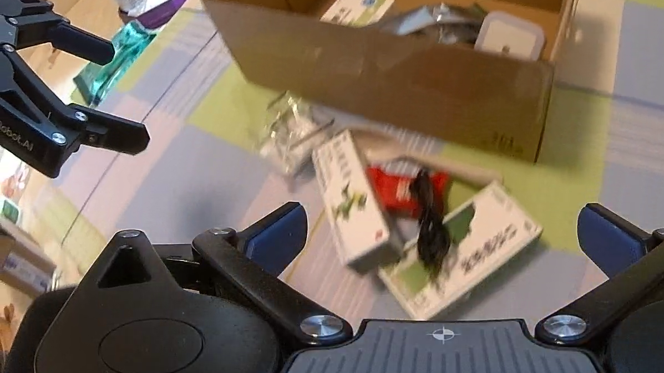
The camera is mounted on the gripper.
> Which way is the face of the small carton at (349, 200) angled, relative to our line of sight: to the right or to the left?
Left.
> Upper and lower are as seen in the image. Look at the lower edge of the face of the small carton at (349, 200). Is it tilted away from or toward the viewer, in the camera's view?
Toward.
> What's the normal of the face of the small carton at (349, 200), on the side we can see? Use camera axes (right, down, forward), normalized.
x=-0.52, y=-0.55, z=-0.66
